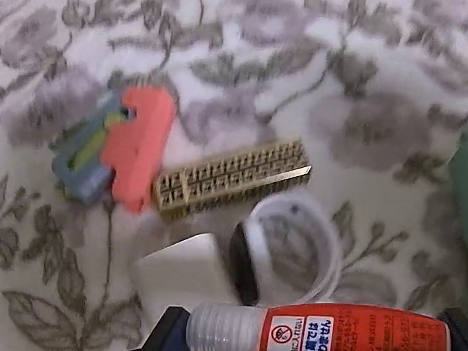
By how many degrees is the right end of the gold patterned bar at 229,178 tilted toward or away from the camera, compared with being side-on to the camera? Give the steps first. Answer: Ends: right 308,155; left 151,202
Axis, left to right (right, down, forward): (0.96, -0.28, 0.06)
Result: 3° away from the camera
